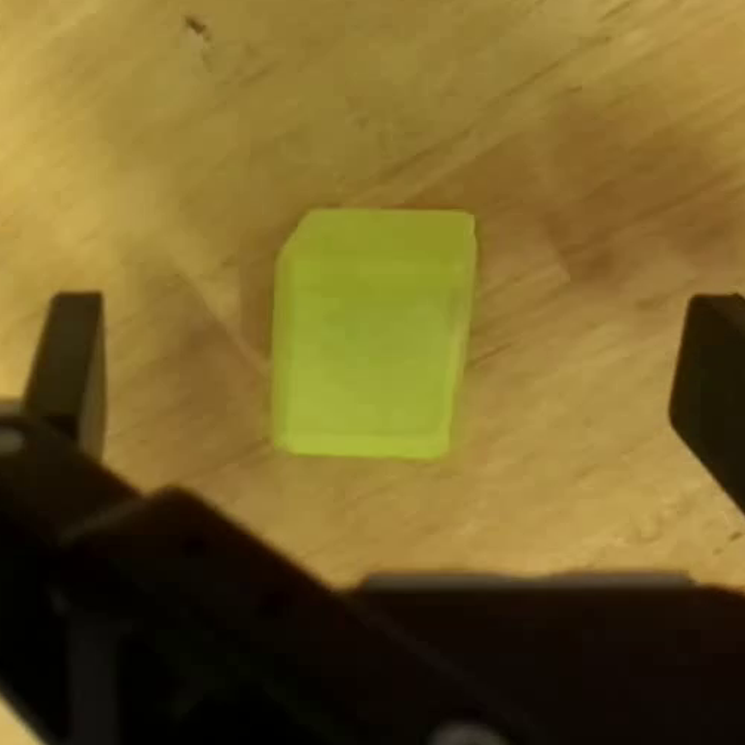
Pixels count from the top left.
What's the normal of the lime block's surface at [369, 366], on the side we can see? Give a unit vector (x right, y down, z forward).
x=0.07, y=0.45, z=-0.89
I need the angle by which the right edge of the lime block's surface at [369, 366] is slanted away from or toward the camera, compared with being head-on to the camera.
4° away
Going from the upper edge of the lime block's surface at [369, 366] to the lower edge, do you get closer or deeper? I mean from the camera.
deeper
